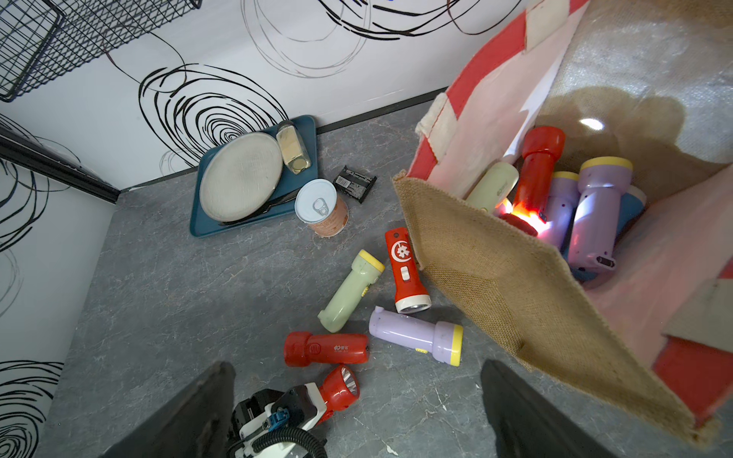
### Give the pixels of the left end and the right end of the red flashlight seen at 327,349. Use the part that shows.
284,348 and 368,350

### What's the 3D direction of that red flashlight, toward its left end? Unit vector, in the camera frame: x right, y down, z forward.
x=-0.97, y=0.08, z=0.21

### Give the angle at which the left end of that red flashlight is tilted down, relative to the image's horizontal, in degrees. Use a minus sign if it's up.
-2

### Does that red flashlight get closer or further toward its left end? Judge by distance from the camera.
Further.

